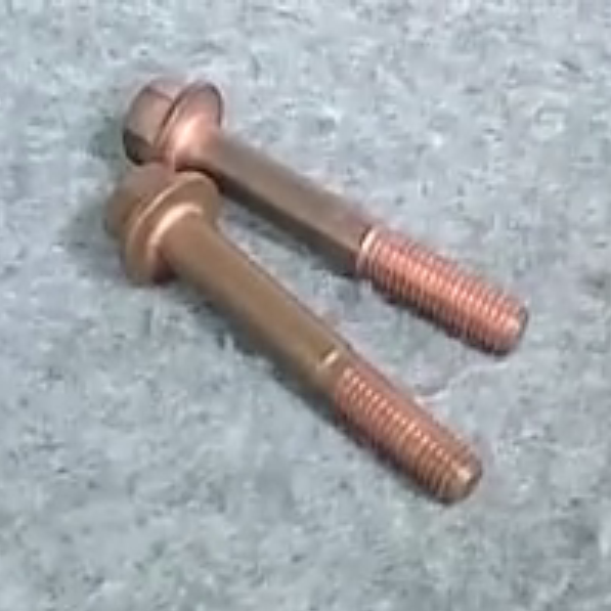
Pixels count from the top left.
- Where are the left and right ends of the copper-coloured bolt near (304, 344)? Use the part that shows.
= (121, 183) and (470, 490)
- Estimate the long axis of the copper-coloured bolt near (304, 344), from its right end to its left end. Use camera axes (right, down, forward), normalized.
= x=-0.70, y=-0.58, z=0.42
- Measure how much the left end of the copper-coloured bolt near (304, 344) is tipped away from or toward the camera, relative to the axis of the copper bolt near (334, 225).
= 8° away
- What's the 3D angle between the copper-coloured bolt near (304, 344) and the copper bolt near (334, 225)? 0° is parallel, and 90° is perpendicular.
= 12°
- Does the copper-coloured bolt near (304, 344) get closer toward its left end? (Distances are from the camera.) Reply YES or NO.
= NO
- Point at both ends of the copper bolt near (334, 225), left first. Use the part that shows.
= (134, 98) and (517, 342)
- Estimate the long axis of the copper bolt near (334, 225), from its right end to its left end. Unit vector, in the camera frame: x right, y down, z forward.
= x=-0.82, y=-0.49, z=0.29
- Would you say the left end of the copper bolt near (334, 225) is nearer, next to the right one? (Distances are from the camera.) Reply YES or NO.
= NO
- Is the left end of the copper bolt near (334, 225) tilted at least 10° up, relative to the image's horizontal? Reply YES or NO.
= YES
